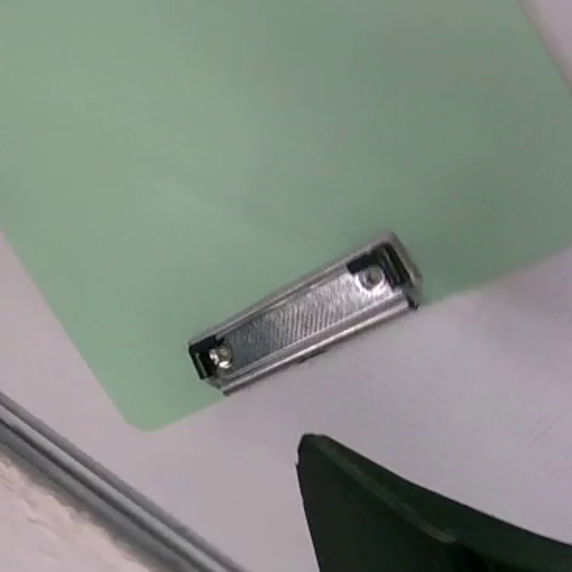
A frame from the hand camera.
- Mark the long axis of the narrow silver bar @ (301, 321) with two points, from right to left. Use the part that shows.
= (416, 268) and (196, 369)
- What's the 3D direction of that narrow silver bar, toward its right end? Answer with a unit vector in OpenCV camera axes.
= [0.83, -0.42, -0.36]
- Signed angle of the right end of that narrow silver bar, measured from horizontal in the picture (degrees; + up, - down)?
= 25
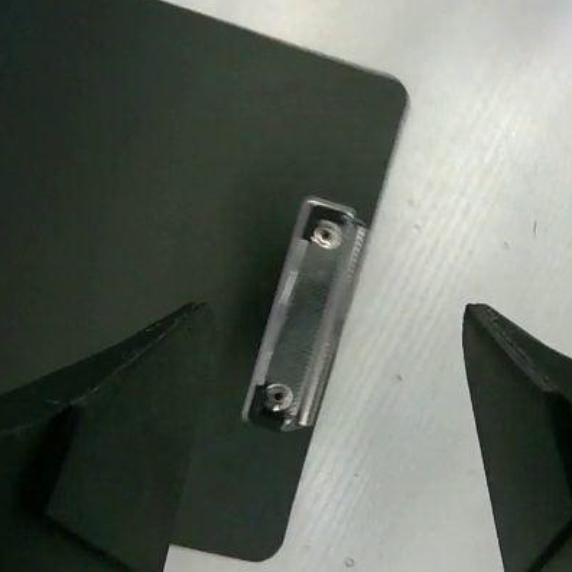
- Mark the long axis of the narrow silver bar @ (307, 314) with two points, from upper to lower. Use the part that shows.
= (334, 203) and (279, 429)
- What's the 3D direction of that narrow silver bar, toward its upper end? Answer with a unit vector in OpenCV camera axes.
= [0.23, -0.97, -0.09]
